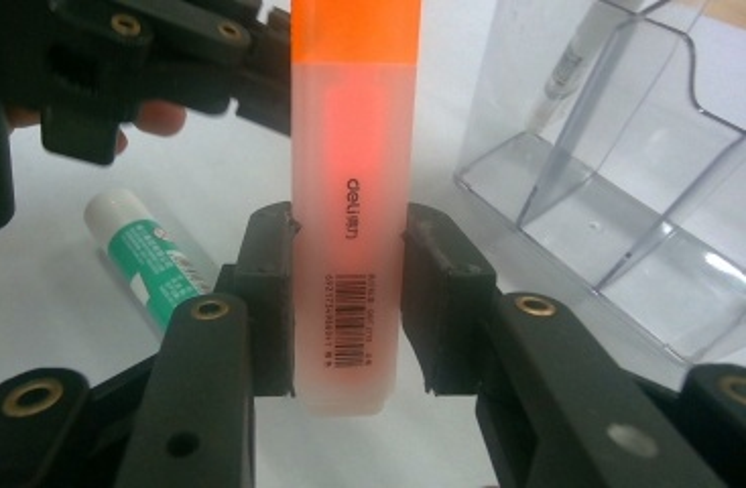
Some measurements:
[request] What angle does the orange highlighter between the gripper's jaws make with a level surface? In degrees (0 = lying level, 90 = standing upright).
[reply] 48°
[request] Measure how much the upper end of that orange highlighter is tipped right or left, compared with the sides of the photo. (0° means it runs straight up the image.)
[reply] right by 1°
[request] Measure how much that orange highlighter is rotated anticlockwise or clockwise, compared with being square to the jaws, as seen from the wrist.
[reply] 0°
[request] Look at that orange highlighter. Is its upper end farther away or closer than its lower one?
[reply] closer
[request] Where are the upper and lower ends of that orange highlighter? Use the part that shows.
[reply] (353, 0) and (345, 415)
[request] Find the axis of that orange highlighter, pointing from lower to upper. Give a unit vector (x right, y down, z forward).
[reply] [0.03, -0.97, -0.23]
